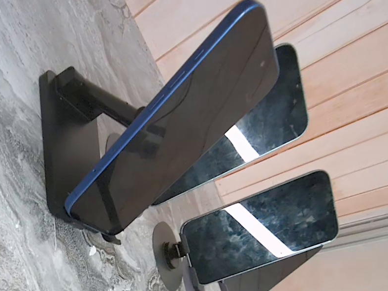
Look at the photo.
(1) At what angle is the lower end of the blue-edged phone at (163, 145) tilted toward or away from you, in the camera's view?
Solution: away by 3 degrees
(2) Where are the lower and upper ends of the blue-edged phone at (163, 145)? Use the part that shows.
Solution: (82, 230) and (276, 26)
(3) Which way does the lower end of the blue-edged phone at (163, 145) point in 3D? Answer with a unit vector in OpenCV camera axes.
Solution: x=-0.74, y=0.67, z=0.00
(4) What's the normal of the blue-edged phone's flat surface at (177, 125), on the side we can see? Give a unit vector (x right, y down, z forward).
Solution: x=0.56, y=0.61, z=-0.56
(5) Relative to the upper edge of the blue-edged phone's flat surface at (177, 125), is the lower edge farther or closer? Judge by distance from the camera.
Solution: farther
